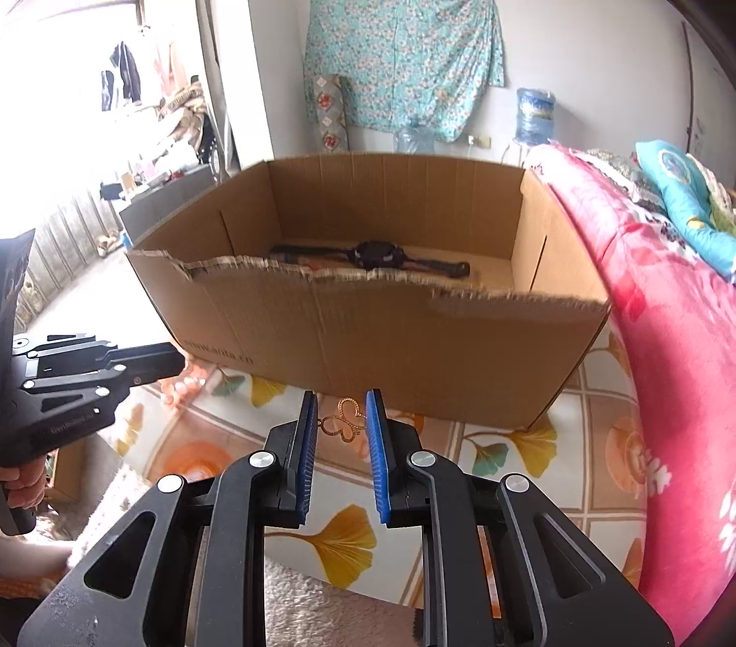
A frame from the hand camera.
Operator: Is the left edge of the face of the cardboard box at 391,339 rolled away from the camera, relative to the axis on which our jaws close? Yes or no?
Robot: yes
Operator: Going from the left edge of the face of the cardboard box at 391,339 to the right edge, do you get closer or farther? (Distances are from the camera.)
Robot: closer
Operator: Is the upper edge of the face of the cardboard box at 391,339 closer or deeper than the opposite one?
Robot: closer
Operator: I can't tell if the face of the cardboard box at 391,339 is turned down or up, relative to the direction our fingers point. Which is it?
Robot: down
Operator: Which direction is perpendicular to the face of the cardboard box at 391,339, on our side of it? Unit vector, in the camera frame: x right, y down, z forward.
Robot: x=-0.27, y=0.70, z=-0.66
